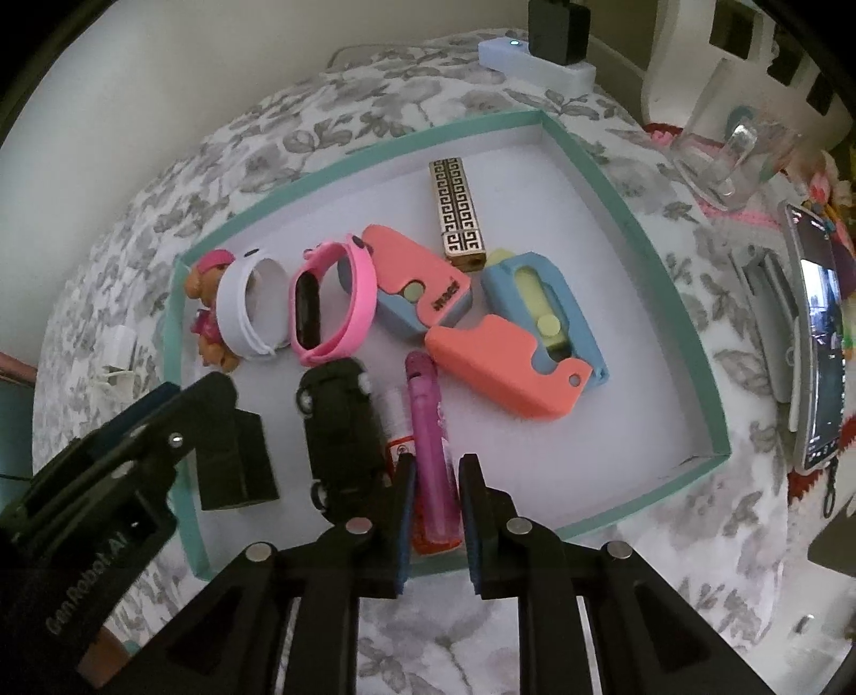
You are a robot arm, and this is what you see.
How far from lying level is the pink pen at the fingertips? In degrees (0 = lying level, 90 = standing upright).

8°.

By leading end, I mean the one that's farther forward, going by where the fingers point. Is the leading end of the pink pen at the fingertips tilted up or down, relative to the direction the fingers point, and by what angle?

Up by 53°.

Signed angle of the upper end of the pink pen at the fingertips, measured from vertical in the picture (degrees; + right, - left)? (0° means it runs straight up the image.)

-7

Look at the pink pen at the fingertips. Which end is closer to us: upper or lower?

Lower.

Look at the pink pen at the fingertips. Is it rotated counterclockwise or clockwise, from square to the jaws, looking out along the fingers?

Counterclockwise.

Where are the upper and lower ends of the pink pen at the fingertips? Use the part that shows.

(418,350) and (444,548)

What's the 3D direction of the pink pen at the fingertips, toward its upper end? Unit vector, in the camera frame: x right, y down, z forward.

x=-0.12, y=-0.88, z=0.46

